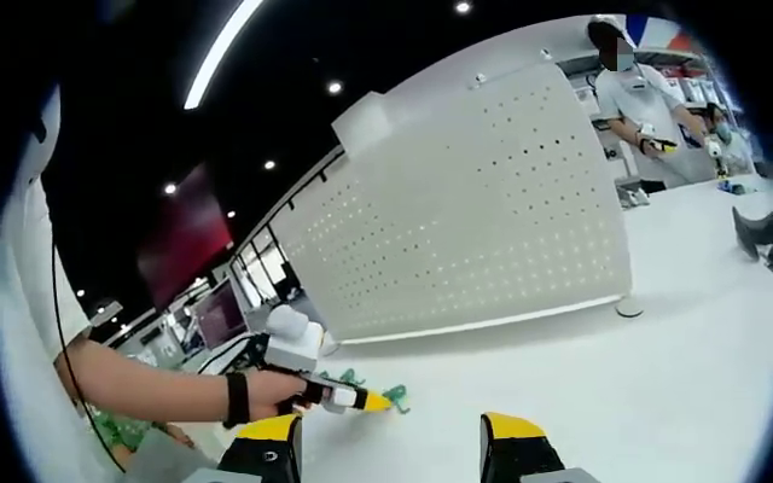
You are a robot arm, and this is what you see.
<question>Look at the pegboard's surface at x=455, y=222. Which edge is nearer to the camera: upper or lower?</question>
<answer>the upper edge</answer>
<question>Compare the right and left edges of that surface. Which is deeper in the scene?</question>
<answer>the left edge</answer>
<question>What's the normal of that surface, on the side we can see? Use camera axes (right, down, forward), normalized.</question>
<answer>x=-0.50, y=0.29, z=-0.81</answer>
